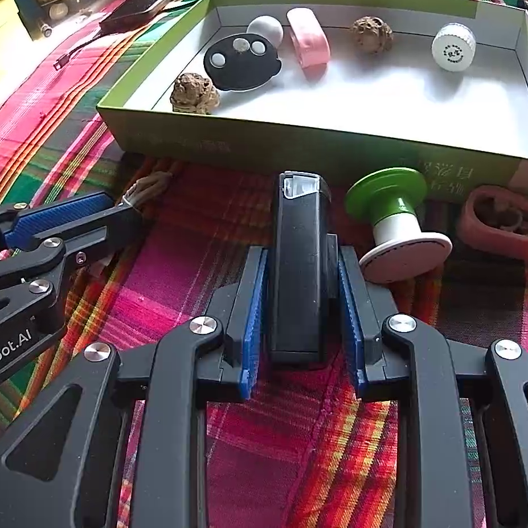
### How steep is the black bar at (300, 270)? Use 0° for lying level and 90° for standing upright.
5°

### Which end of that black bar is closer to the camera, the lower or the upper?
lower

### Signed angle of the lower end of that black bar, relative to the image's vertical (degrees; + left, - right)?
-1

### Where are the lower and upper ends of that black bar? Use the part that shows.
(301, 367) and (298, 171)

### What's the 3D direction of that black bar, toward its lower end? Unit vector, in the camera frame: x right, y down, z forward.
[-0.03, 0.94, -0.33]

